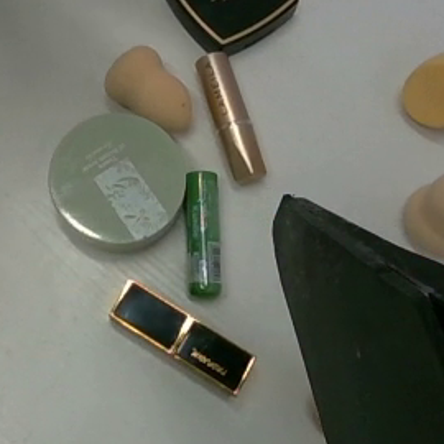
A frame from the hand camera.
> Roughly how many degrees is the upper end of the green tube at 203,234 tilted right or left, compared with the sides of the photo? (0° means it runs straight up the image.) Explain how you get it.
Ends: upper 202,171; lower 204,298
Result: Left by 1 degree
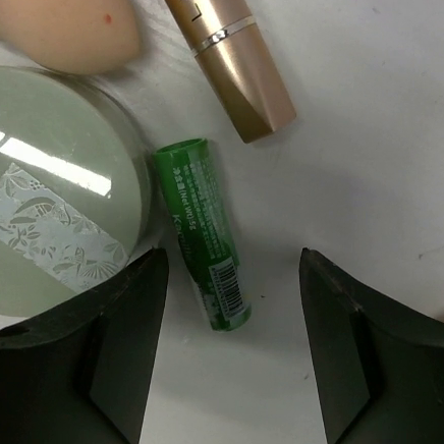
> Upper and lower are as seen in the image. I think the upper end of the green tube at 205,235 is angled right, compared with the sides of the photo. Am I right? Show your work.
Ends: upper 177,143; lower 233,329
Result: Nope
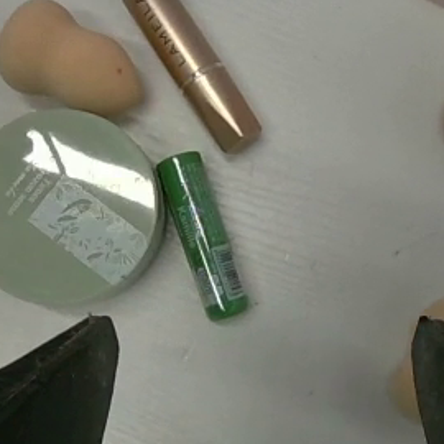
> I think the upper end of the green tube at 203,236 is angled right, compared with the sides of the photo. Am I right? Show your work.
Ends: upper 174,156; lower 233,316
Result: Nope
